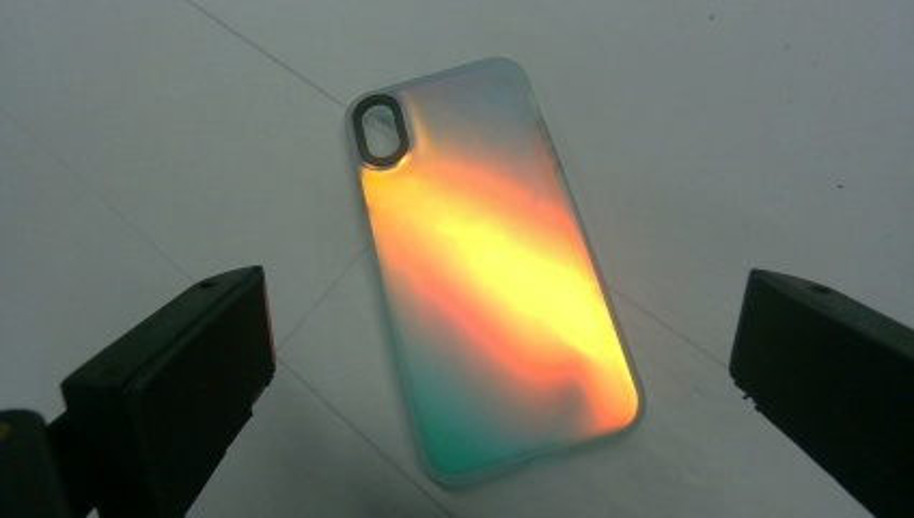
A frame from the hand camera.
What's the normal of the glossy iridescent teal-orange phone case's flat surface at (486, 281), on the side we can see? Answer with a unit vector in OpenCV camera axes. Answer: [-0.06, -0.29, -0.96]
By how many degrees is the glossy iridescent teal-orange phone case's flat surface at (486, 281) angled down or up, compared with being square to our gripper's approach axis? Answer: Up by 35°
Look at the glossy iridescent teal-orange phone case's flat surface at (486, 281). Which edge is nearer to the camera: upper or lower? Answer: The lower edge
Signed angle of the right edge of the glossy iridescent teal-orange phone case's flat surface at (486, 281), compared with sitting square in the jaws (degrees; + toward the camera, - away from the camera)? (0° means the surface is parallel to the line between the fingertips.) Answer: 4
